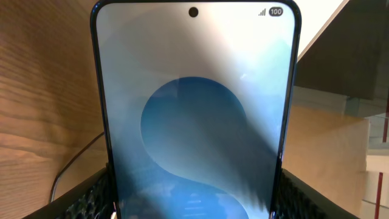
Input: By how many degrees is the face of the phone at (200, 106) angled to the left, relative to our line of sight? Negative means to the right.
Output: 1
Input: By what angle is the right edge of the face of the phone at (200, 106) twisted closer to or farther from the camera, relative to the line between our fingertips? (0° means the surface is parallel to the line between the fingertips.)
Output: 2° closer to the camera.
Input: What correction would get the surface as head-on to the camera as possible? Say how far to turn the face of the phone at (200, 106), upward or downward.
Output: Turn it 15° upward.
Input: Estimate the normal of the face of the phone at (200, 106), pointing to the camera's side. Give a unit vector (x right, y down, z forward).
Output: [-0.04, 0.28, -0.96]
